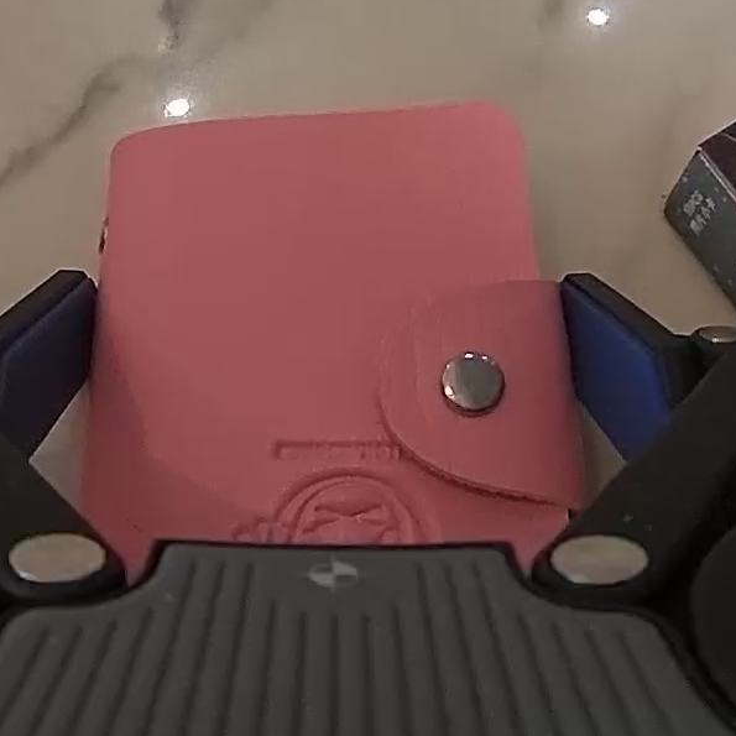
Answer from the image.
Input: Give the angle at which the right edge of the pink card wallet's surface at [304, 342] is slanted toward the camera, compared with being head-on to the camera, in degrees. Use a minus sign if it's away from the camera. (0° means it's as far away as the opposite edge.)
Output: 6
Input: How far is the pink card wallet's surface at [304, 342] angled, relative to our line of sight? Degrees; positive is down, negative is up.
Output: -15
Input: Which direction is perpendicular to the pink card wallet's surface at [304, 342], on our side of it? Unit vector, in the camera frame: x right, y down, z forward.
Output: [-0.04, -0.23, -0.97]
